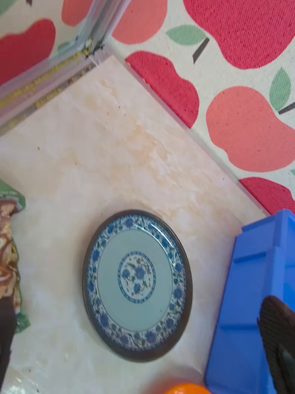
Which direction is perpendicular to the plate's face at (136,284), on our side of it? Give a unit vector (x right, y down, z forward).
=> x=0.56, y=-0.32, z=-0.77
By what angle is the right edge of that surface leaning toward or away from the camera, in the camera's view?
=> 32 degrees away.
